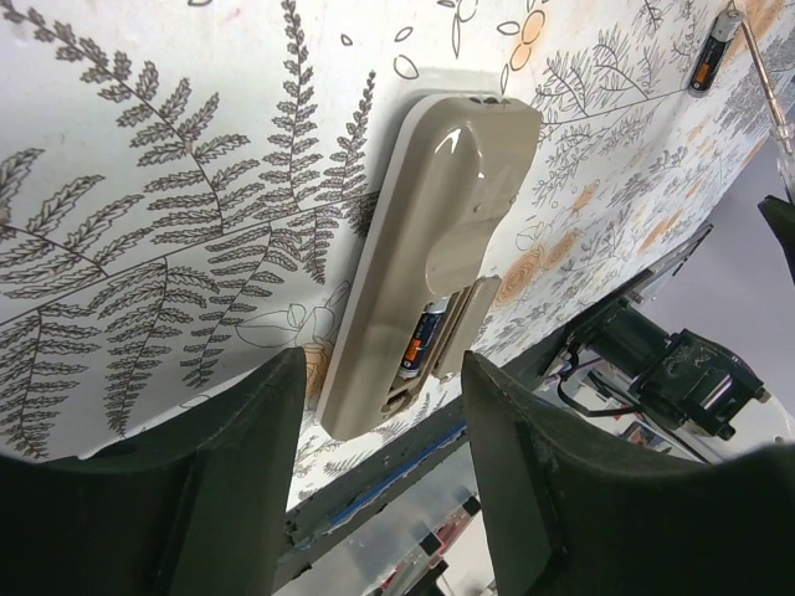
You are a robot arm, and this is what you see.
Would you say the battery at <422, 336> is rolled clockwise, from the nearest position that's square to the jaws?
Yes.
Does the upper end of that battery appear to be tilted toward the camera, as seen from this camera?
Yes.
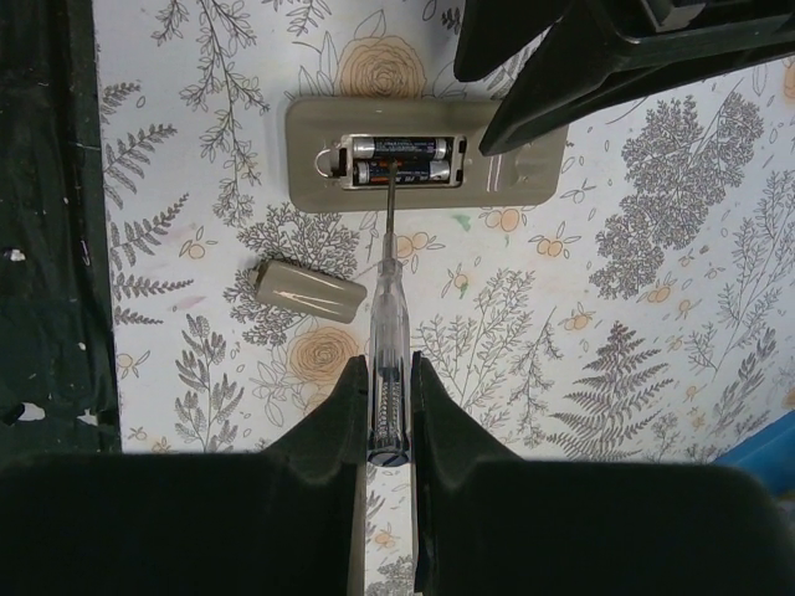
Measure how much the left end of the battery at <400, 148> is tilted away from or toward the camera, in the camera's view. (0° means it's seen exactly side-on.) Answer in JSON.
{"direction": "toward", "degrees": 15}
